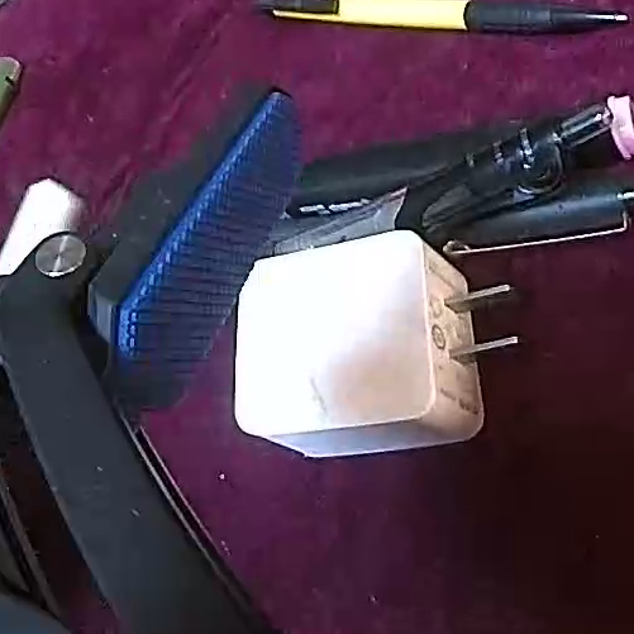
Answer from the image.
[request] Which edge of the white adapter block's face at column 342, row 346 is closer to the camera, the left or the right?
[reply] Right.
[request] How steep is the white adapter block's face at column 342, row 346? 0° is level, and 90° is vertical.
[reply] 1°.
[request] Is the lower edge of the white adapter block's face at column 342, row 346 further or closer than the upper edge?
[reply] Closer.
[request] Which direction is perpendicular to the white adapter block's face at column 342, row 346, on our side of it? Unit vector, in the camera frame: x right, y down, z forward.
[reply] x=-0.55, y=-0.33, z=-0.77
